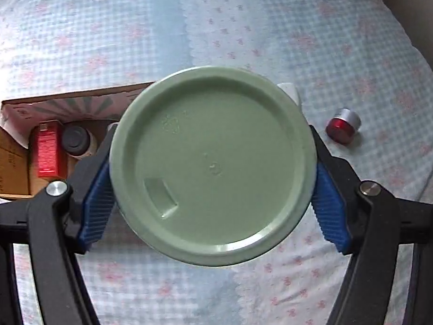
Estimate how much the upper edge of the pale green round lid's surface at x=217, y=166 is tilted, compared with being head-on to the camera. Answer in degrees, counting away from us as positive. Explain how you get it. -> Normal (right, down, forward): (0.00, 0.02, -1.00)
Result: -2
